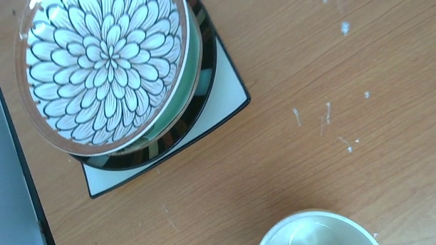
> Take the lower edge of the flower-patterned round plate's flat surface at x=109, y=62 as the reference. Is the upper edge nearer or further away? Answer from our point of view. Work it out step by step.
Normal (right, down, forward): (-0.32, -0.16, -0.93)
Result: Further away
